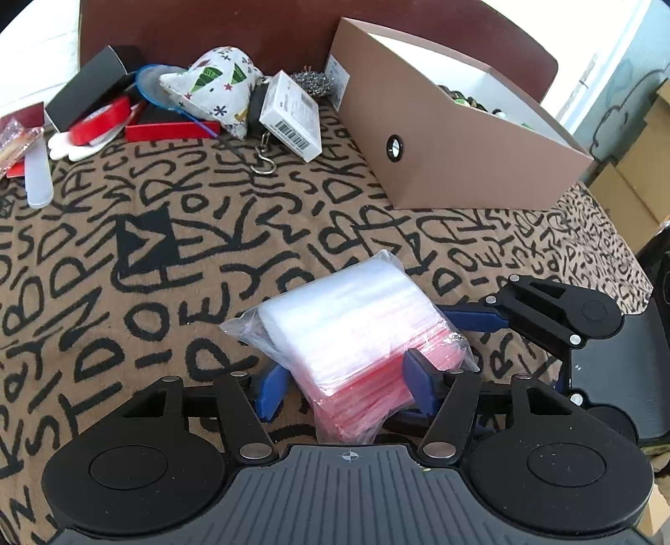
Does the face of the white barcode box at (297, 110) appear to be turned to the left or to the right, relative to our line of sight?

Right.

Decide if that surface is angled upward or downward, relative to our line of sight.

Up.

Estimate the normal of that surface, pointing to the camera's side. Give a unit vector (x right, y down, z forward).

(0.78, -0.41, -0.48)

